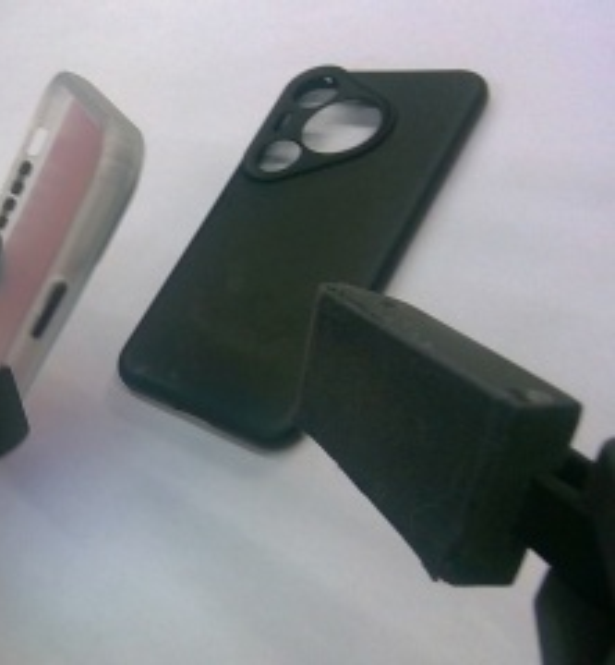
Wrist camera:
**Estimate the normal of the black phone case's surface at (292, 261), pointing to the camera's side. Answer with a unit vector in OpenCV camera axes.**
[-0.18, -0.49, -0.85]

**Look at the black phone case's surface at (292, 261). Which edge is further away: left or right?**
The left edge

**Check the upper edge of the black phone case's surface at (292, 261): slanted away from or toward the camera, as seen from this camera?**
Away from the camera

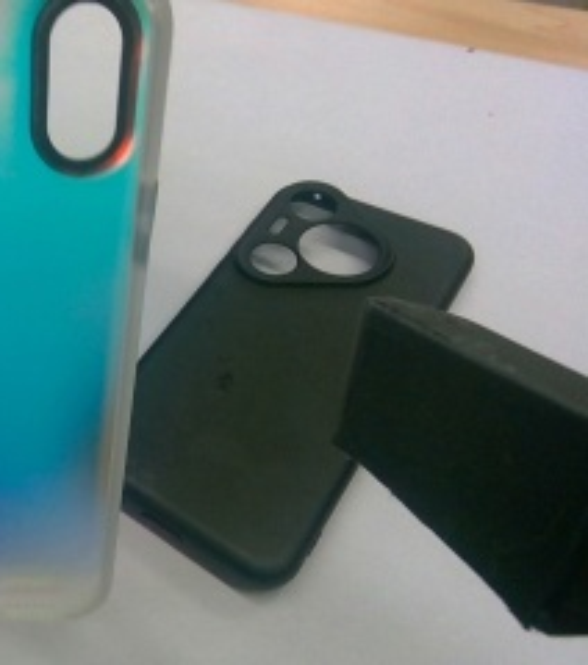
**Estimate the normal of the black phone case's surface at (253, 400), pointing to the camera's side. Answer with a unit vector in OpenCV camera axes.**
[0.20, -0.60, -0.78]

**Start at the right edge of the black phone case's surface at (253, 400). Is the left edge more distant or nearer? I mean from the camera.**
Nearer

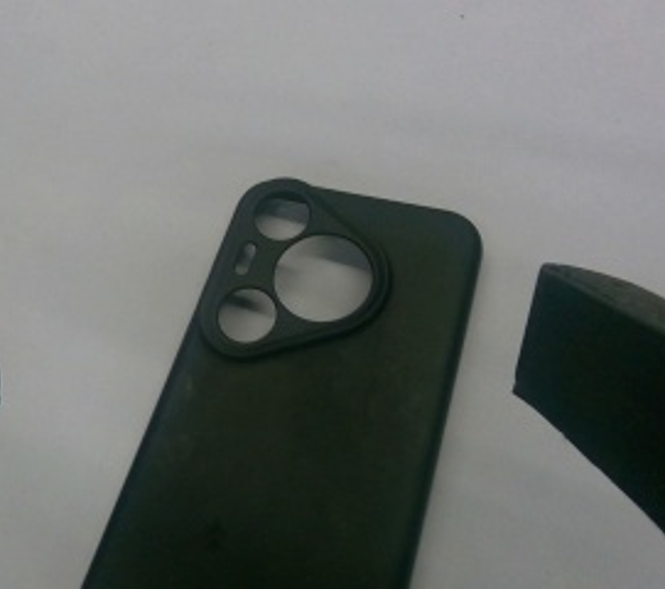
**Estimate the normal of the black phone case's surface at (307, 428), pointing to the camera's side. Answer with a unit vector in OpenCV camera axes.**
[-0.02, -0.42, -0.91]

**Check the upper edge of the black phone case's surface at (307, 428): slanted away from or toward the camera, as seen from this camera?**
Away from the camera

